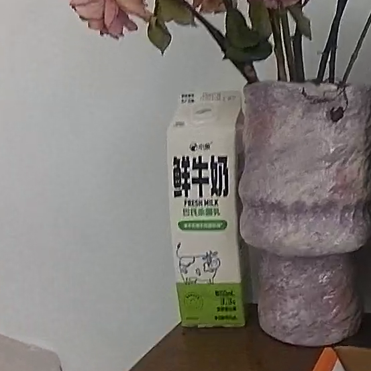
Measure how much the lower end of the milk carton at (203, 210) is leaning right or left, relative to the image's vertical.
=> Right by 3°
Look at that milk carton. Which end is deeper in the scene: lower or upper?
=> Lower
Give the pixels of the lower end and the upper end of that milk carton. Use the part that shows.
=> (214, 329) and (202, 91)
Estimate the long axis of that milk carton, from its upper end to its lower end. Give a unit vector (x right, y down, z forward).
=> [0.05, 0.99, 0.14]
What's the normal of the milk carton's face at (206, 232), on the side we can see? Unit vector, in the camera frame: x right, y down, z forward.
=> [-0.29, 0.15, -0.94]
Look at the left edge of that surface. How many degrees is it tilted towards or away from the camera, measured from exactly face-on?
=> Away by 15°
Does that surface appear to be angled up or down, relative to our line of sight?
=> Down
